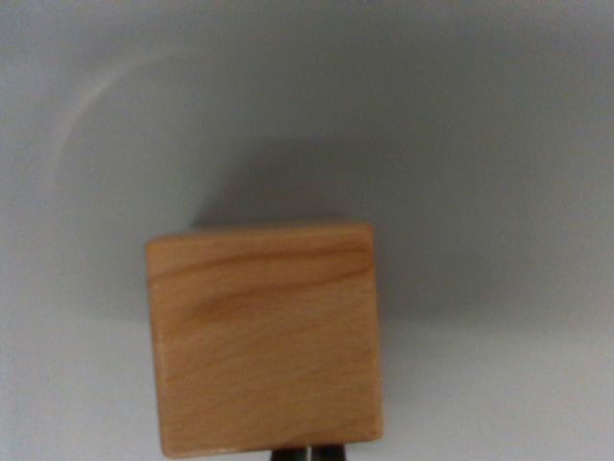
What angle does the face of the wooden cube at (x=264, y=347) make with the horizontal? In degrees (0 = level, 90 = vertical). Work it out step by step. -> Normal (right, down, forward): [0.00, 0.08, -1.00]
Up: [0.03, 0.08, -1.00]
Result: 2°
